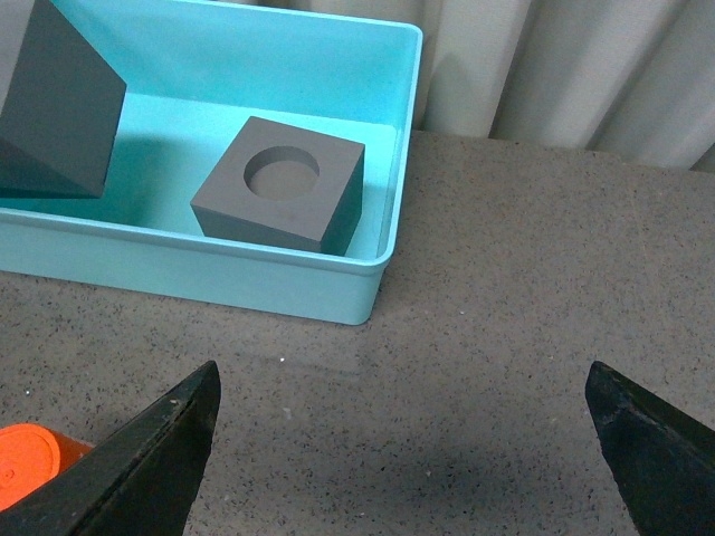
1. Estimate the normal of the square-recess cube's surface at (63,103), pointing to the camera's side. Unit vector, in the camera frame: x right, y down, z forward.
[0.97, -0.02, -0.23]
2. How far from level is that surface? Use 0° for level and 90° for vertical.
76 degrees
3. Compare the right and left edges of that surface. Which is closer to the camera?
left
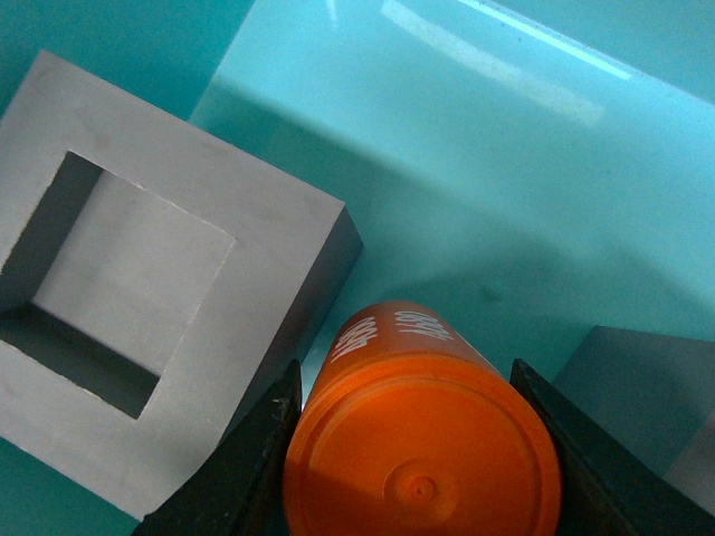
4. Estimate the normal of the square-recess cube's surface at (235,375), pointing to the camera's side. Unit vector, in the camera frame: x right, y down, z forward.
[-0.08, -0.08, -0.99]
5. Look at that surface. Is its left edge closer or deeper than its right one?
deeper
